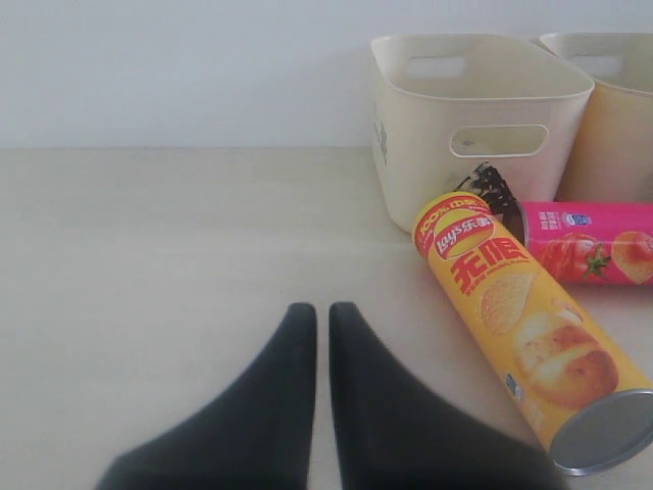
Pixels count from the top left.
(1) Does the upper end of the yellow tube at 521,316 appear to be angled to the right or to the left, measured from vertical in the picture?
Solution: Left.
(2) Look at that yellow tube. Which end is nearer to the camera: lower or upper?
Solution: Lower.
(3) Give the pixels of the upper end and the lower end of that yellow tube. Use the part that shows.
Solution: 434,200 and 626,459
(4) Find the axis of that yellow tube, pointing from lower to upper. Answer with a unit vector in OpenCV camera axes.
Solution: [-0.19, -0.58, 0.79]
